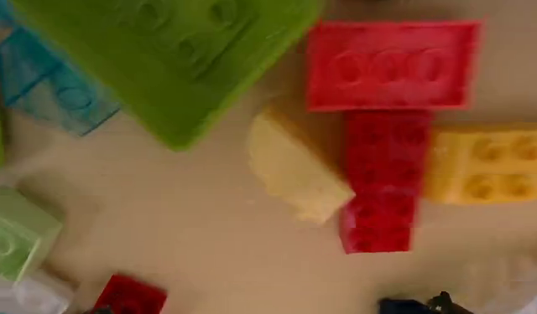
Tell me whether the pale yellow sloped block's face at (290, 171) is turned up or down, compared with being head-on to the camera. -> Down.
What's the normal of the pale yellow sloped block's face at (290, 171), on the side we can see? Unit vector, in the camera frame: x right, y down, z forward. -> [-0.04, 0.27, -0.96]
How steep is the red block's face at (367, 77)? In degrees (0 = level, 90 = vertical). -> 4 degrees.
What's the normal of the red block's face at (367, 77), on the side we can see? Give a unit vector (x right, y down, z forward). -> [-0.07, 0.24, -0.97]
